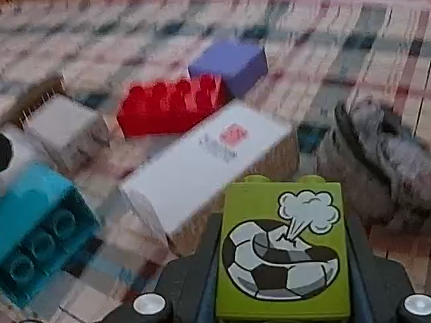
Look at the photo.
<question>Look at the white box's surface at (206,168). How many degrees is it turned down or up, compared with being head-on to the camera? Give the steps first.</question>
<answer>Normal (right, down, forward): x=-0.22, y=-0.70, z=-0.68
Result: Up by 45°</answer>
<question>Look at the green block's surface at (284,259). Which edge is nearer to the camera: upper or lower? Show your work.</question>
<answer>Normal (right, down, forward): x=-0.14, y=-0.62, z=-0.77
Result: Lower</answer>
